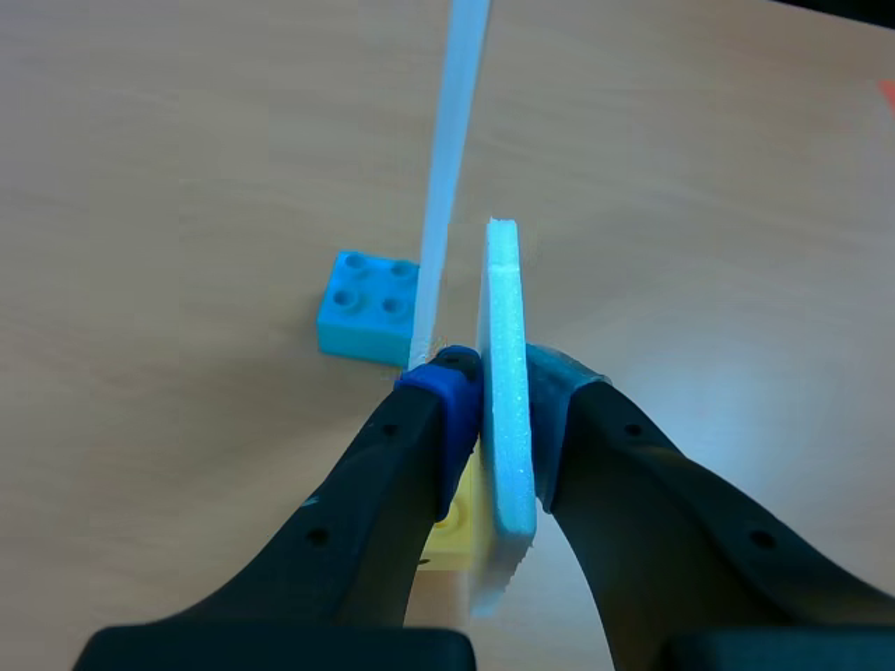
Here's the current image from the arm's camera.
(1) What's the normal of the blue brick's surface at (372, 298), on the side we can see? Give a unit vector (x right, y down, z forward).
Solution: x=0.10, y=-0.49, z=-0.87
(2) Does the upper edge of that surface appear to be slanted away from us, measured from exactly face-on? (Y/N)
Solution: Y
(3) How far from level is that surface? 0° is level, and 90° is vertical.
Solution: 5 degrees
